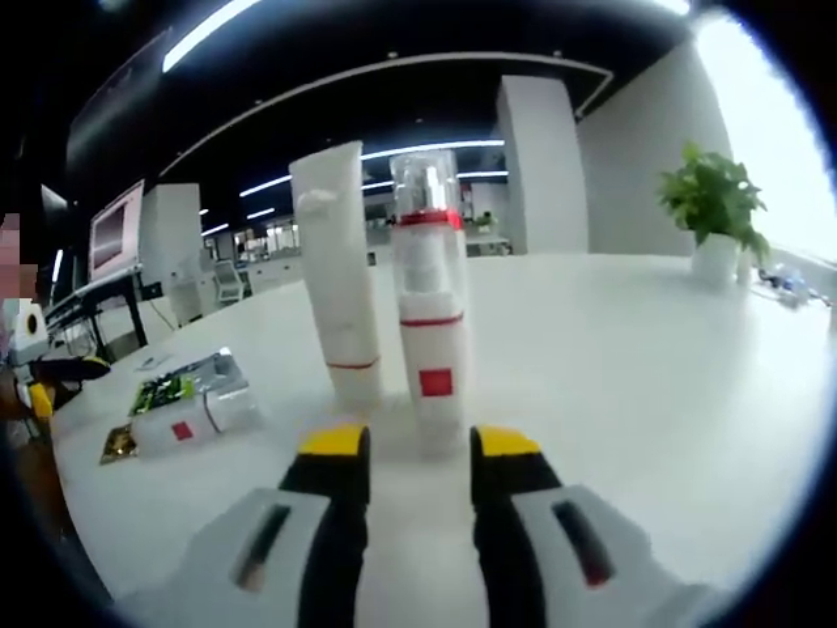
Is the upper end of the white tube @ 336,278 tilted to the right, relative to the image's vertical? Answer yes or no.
no
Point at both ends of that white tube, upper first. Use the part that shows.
322,145 and 364,410
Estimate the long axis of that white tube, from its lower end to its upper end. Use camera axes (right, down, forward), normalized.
[-0.12, -0.96, -0.25]
